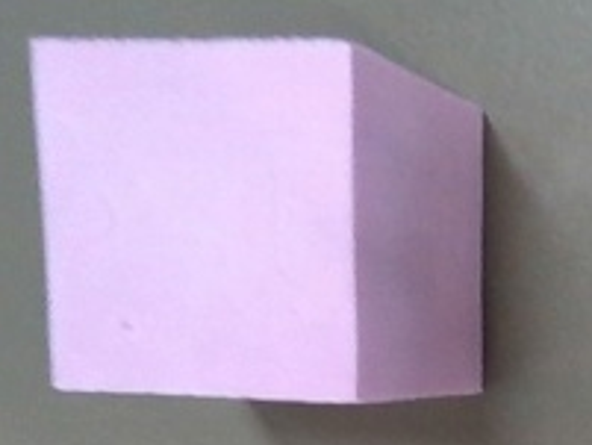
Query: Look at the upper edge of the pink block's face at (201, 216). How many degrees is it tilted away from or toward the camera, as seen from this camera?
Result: 5° away
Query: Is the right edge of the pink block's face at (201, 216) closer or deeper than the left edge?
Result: Closer
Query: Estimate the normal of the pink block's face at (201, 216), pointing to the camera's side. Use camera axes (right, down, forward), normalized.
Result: (-0.50, -0.07, -0.86)
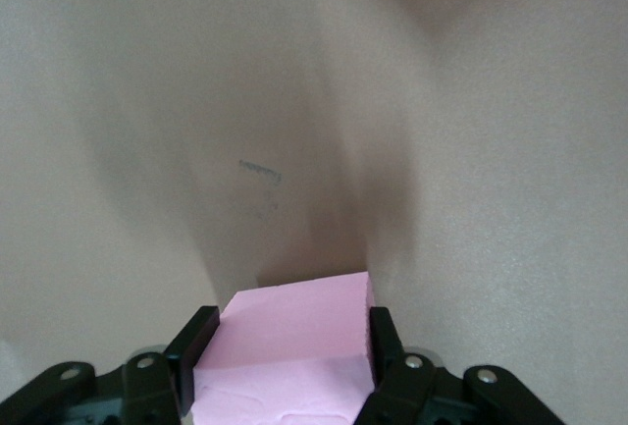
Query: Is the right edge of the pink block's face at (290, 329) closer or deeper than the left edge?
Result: Closer
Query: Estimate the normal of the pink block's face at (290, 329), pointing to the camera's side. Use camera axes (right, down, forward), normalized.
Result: (-0.20, -0.95, -0.25)
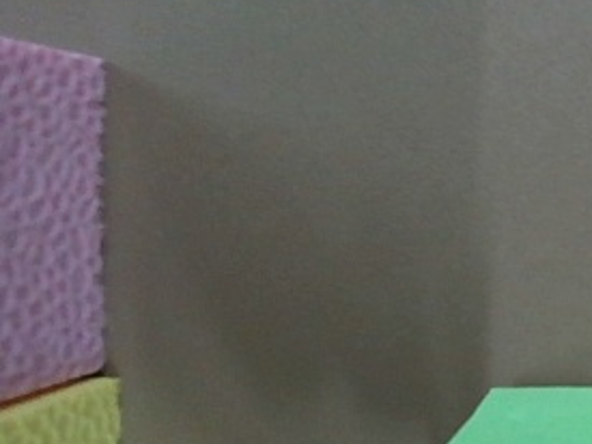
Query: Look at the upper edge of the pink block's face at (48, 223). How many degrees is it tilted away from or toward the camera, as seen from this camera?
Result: 4° toward
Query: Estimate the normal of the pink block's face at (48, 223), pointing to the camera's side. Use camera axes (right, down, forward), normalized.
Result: (0.92, 0.04, -0.40)
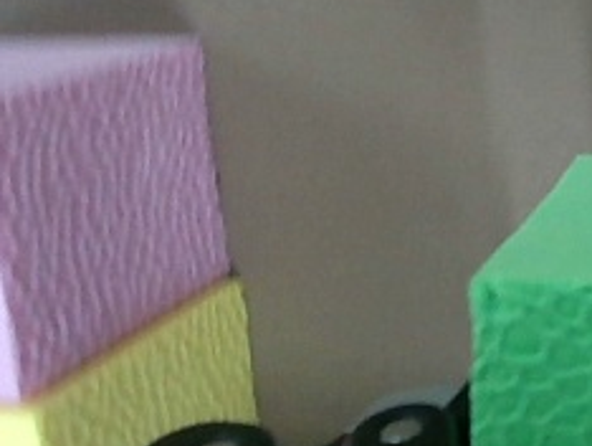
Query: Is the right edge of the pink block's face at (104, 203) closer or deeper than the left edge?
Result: Deeper
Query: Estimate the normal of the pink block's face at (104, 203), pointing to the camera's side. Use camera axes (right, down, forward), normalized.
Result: (0.83, 0.05, -0.55)
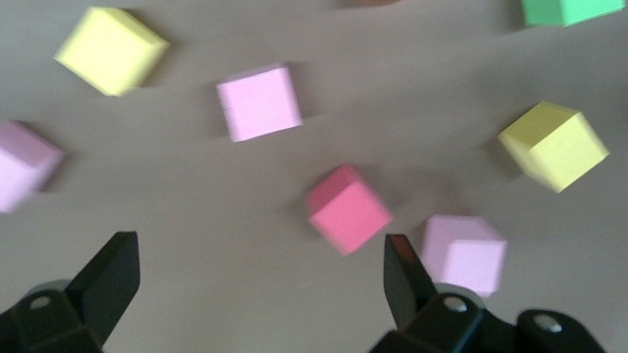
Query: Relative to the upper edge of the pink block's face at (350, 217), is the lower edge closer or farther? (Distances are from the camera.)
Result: Farther
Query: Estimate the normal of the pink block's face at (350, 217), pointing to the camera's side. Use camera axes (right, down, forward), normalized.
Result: (0.13, 0.37, -0.92)
